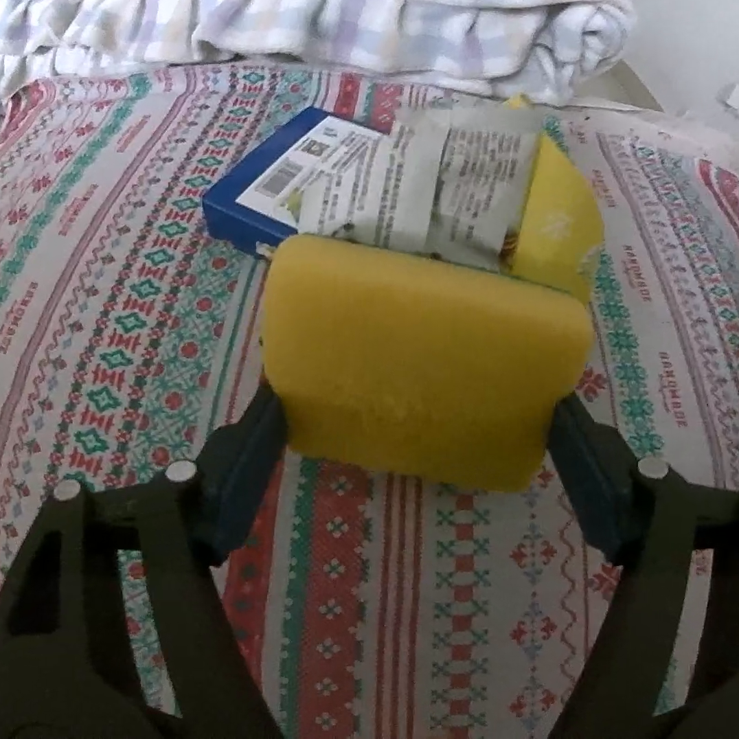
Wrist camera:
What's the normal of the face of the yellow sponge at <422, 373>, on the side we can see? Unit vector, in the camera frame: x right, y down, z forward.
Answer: (-0.16, 0.51, -0.85)
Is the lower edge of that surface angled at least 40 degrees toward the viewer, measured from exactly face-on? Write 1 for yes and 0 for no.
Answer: 0
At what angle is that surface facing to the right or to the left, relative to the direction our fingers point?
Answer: left by 4 degrees
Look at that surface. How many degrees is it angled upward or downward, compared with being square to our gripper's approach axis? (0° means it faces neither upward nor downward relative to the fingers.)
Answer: down by 3 degrees
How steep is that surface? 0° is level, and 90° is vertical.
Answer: 57 degrees
